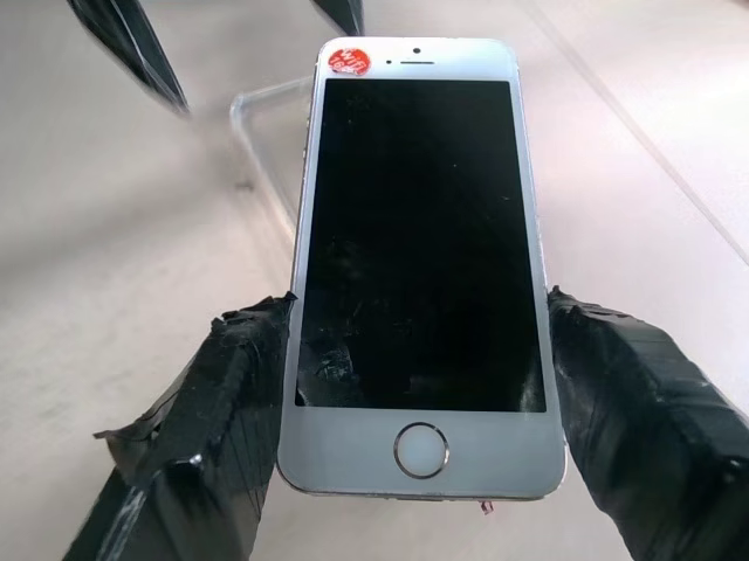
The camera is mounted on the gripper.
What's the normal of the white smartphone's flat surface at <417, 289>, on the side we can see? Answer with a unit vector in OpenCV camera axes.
x=-0.01, y=-0.41, z=-0.91
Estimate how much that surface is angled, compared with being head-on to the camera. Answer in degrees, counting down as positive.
-23
